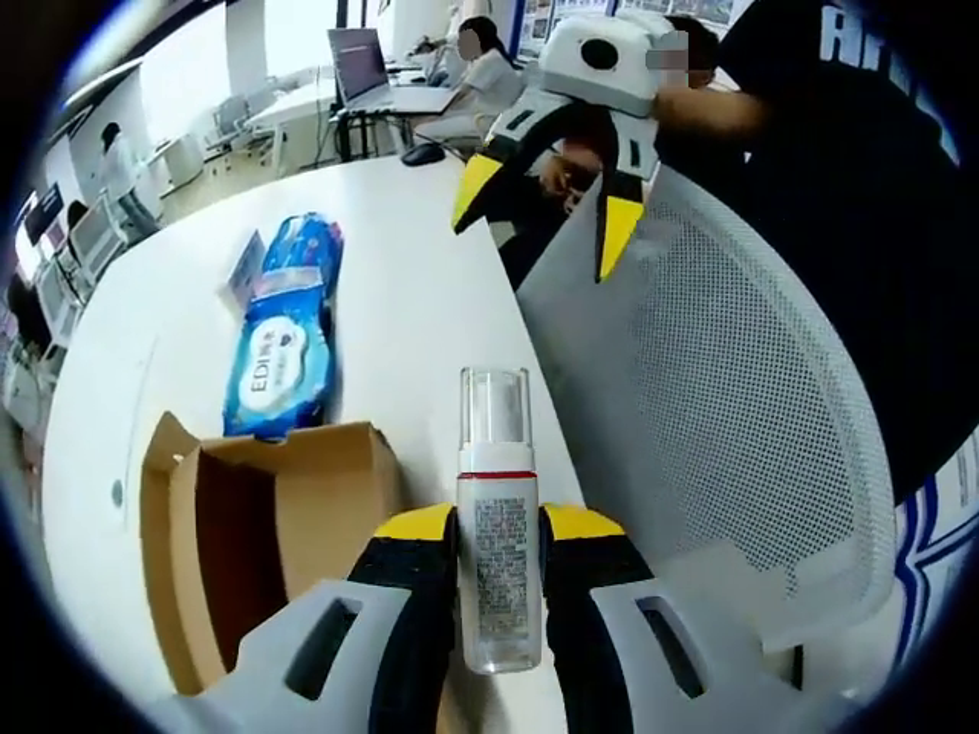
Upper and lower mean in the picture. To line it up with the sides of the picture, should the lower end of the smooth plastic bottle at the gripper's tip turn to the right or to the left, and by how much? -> Turn it left by 3°
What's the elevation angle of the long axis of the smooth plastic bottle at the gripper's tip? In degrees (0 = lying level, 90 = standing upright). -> 7°
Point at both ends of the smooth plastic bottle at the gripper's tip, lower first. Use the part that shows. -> (510,674) and (491,366)
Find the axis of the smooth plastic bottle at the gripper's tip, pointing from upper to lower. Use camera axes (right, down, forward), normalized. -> (0.04, 0.91, -0.42)
